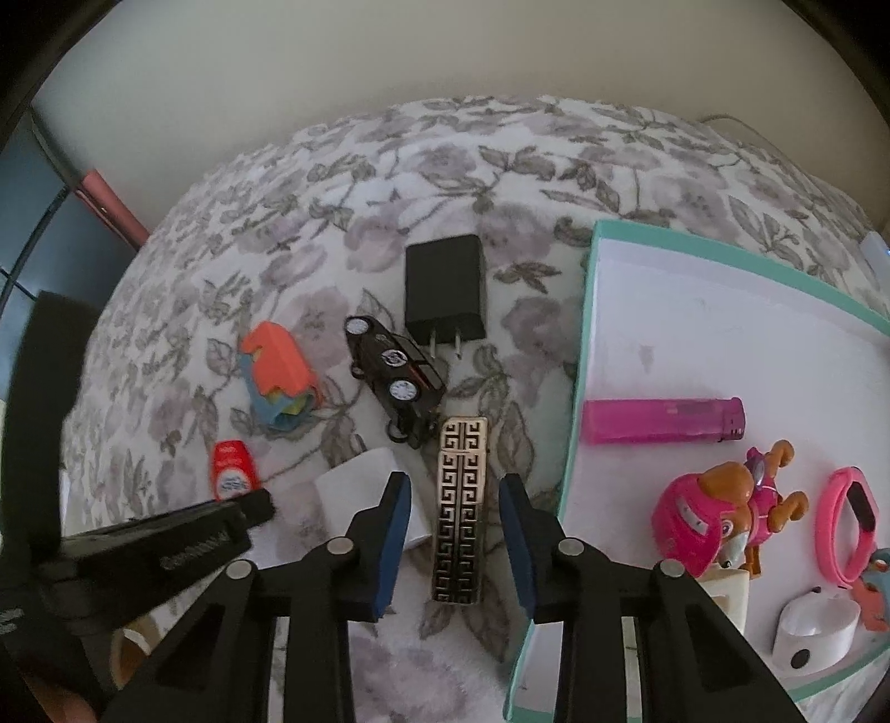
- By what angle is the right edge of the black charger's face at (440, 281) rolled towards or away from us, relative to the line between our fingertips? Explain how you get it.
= Normal (right, down, forward): (-0.23, -0.36, -0.90)
Line between the fingertips: (1.00, 0.00, -0.02)
Result: 13° towards.
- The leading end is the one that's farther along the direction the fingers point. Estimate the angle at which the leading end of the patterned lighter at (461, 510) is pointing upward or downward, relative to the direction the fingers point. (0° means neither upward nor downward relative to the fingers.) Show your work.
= Ends: upper (463, 416); lower (457, 604)
Axis, lower to upper (right, down, forward): (0.04, -0.89, 0.45)
Fingers: (0.02, -0.17, 0.99)
Result: 54° up.
